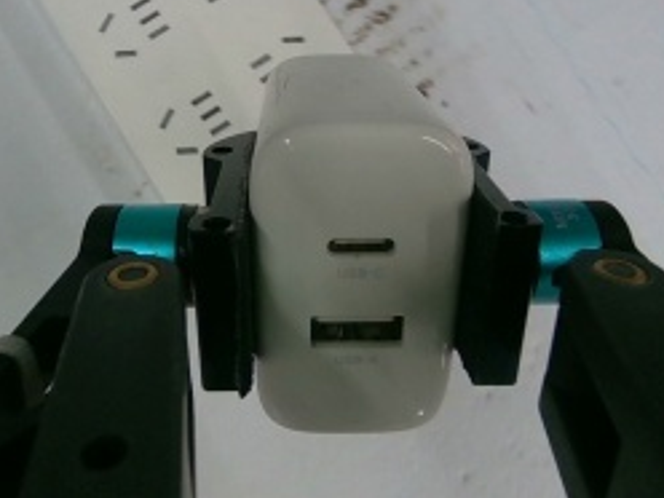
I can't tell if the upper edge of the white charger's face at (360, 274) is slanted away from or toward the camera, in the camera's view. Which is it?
Toward.
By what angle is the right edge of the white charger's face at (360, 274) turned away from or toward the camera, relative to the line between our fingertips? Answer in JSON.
{"direction": "away", "degrees": 1}
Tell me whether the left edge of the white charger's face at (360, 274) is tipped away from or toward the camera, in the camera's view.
Toward.
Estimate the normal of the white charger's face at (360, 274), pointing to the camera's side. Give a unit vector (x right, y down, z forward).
x=0.10, y=0.38, z=-0.92
